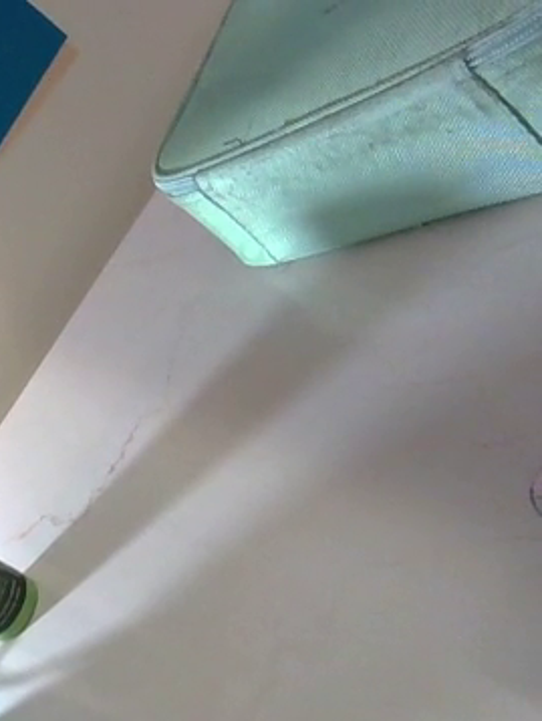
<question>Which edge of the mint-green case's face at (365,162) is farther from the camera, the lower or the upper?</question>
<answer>The lower edge</answer>
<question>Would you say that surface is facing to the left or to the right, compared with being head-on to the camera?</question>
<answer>Left</answer>
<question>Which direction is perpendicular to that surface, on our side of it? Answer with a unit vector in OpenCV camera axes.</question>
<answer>[-0.35, 0.82, -0.45]</answer>
